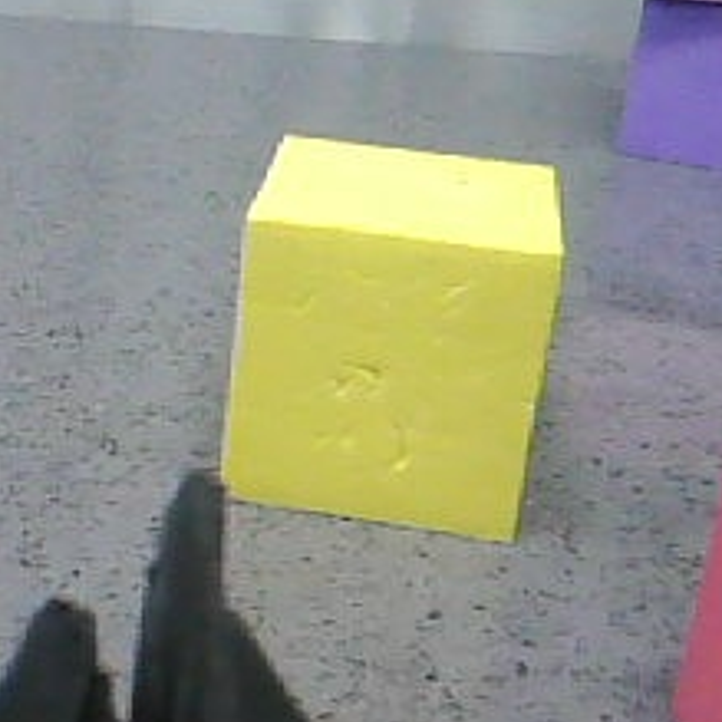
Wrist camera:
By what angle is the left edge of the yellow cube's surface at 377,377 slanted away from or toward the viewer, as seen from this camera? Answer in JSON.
{"direction": "away", "degrees": 5}

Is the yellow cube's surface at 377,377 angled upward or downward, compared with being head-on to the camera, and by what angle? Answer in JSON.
{"direction": "down", "degrees": 23}

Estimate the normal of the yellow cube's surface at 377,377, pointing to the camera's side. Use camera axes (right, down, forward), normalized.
(-0.09, 0.38, -0.92)

